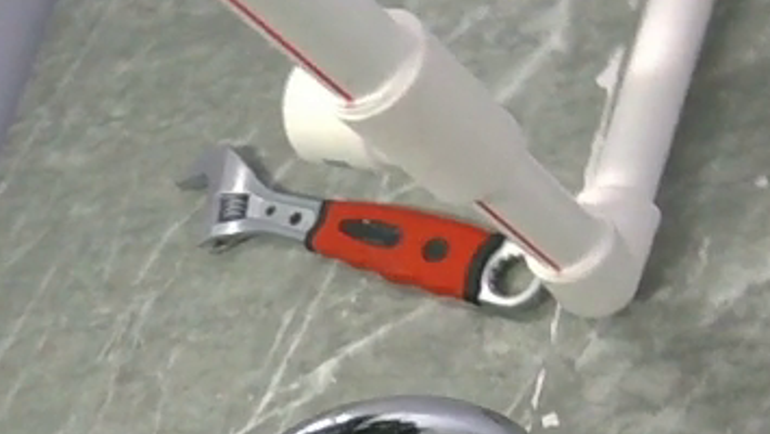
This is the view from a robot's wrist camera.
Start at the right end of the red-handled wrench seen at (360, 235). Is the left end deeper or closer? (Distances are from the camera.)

Deeper.

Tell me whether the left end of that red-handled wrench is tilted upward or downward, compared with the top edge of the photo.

Up.

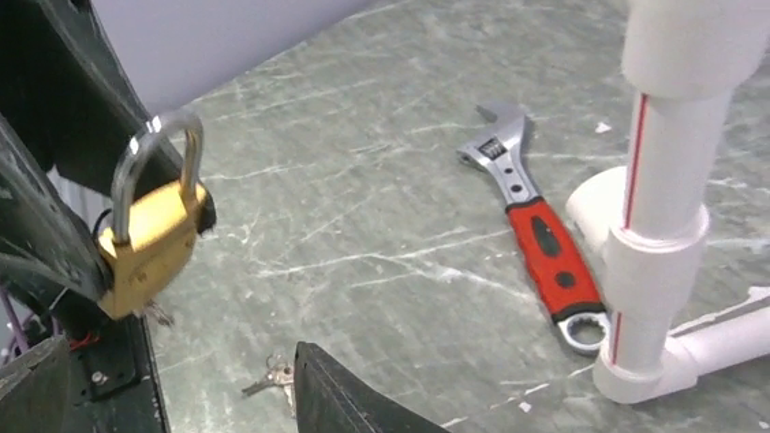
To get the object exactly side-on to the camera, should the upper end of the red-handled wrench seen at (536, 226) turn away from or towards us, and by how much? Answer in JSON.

{"turn": "towards", "degrees": 37}

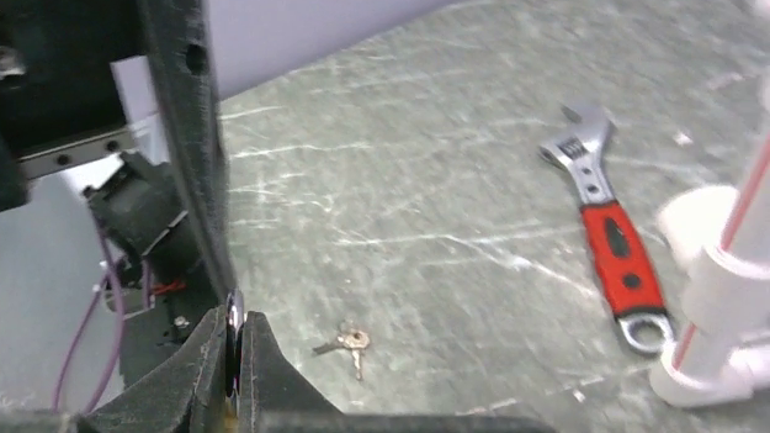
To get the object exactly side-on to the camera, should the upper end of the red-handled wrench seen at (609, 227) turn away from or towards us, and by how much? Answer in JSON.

{"turn": "towards", "degrees": 35}

